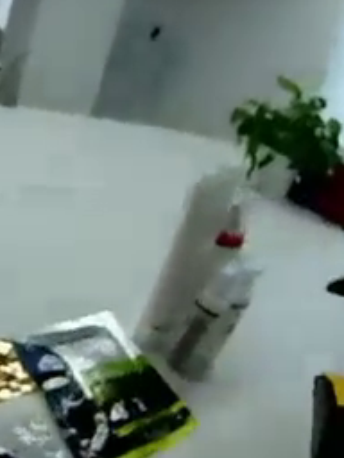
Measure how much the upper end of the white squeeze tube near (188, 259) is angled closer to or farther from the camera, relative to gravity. farther by 5°
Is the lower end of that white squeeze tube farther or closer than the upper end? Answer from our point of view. farther
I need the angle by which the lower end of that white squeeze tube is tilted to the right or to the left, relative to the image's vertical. left by 23°
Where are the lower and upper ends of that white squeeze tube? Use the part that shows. (146, 352) and (225, 163)
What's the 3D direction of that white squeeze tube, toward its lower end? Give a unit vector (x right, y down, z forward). x=-0.33, y=0.89, z=0.32
